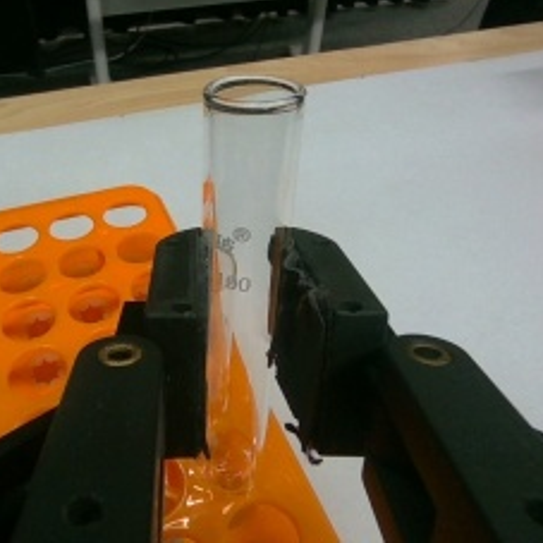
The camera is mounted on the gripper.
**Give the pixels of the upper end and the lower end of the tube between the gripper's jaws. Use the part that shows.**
(249, 77) and (235, 489)

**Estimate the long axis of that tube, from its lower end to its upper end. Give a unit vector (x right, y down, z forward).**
x=0.06, y=-0.80, z=-0.60

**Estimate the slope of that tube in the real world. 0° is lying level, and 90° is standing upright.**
82 degrees.

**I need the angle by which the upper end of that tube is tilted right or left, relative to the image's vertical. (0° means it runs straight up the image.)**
2 degrees right.

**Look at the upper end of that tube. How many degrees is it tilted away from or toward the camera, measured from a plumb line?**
8 degrees away.

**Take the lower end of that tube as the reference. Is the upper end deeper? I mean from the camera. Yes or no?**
No.

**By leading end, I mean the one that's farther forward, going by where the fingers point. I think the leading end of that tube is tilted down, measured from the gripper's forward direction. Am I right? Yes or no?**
Yes.

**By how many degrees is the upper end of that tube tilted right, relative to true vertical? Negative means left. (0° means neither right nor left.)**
-3

